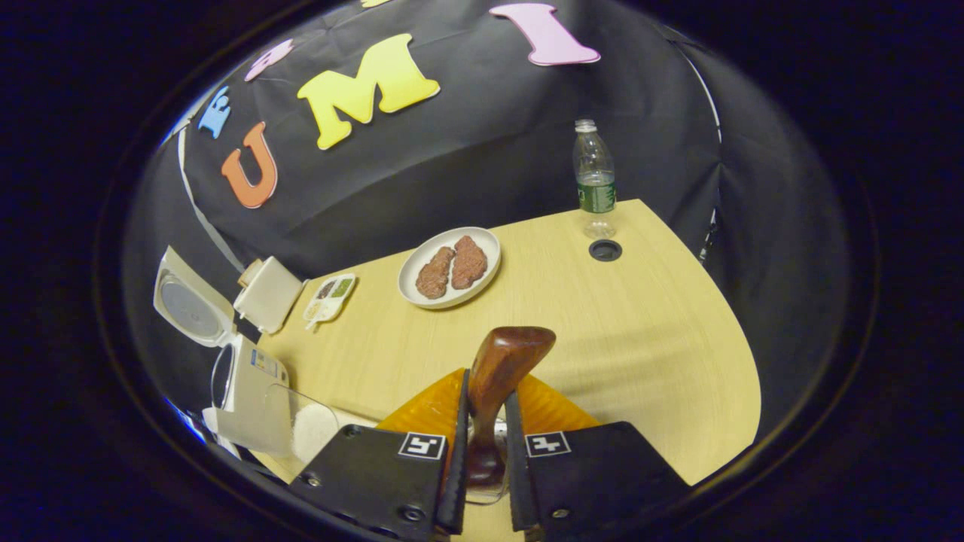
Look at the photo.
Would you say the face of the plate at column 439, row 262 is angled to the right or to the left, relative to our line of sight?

To the left

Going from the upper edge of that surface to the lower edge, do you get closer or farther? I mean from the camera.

Closer

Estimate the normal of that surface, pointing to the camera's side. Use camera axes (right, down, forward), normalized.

x=-0.38, y=-0.64, z=-0.67

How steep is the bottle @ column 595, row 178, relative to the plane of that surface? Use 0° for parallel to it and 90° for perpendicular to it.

75°

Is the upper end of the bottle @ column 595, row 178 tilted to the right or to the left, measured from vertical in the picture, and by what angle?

To the left by 7°

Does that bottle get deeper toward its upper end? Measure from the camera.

No

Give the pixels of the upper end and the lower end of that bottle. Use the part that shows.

column 584, row 119 and column 598, row 238

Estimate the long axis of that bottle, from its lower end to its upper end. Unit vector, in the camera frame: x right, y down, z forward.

x=-0.24, y=-0.81, z=-0.53

